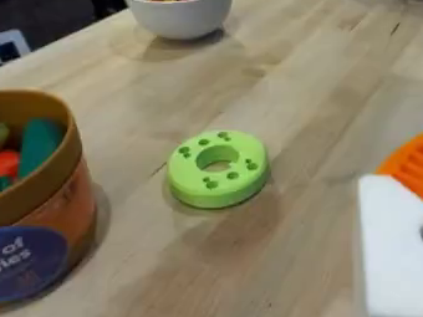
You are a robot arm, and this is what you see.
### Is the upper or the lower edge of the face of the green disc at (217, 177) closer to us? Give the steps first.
Normal (right, down, forward): (-0.15, -0.76, -0.63)
Result: the lower edge

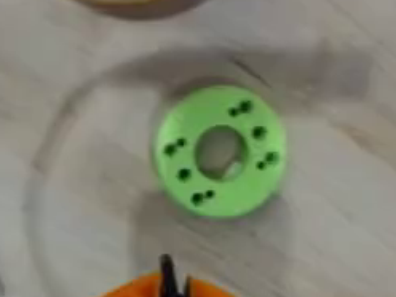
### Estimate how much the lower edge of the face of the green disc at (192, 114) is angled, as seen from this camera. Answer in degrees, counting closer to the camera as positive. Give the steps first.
Normal (right, down, forward): (0.10, 0.08, -0.99)
Result: -1

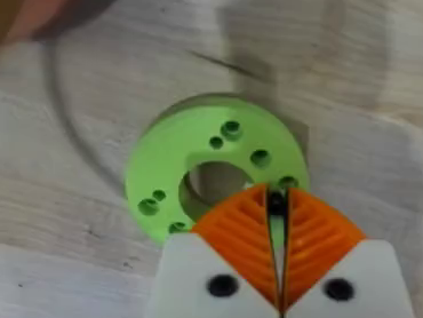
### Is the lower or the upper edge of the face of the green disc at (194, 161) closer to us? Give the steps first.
Normal (right, down, forward): (-0.08, 0.43, -0.90)
Result: the upper edge

